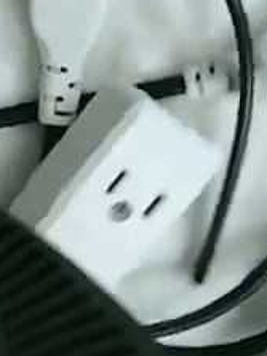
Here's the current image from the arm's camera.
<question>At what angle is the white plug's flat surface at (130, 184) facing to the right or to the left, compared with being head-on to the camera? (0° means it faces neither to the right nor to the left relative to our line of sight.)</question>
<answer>to the right by 26 deg</answer>
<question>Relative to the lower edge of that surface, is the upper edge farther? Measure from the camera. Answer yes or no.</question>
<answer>no</answer>
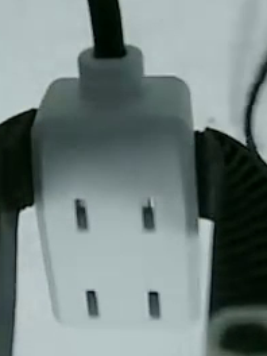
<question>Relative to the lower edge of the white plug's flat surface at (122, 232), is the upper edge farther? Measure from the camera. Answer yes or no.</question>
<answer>no</answer>
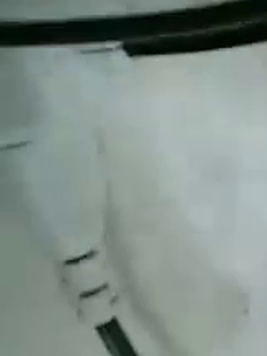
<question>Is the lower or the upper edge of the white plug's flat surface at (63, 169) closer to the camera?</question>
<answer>the upper edge</answer>
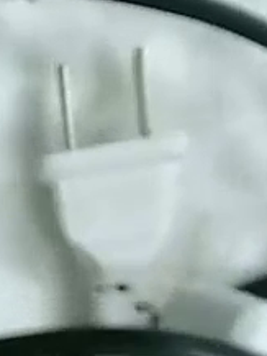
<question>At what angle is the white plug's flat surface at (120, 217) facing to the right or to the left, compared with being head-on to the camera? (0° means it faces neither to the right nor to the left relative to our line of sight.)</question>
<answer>to the right by 8 deg</answer>
